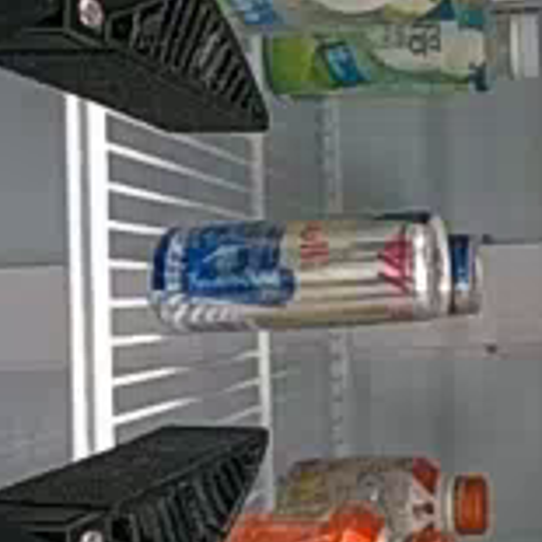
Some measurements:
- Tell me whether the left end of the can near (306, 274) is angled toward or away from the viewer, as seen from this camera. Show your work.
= Ends: left (150, 282); right (447, 267)
Axis, right to left (right, down, forward): (-0.93, 0.05, 0.36)
Result: away
